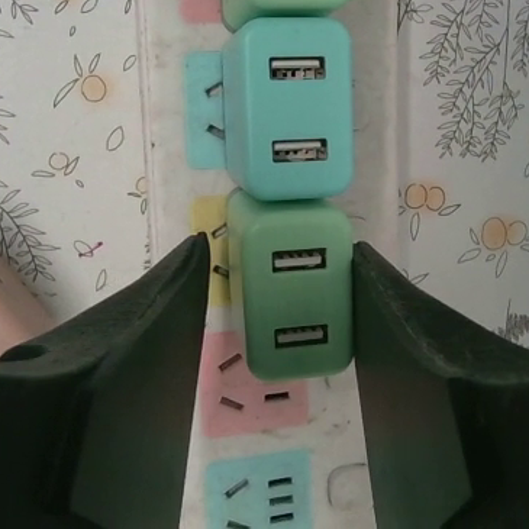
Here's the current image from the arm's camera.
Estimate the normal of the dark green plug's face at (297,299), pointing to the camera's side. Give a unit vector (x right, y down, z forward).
(0.11, 0.25, -0.96)
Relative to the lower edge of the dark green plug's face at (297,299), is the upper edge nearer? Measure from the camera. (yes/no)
yes
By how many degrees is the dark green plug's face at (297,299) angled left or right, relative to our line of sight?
10° right
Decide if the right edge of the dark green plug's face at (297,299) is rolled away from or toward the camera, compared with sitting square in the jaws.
away
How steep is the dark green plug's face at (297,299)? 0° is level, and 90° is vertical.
4°
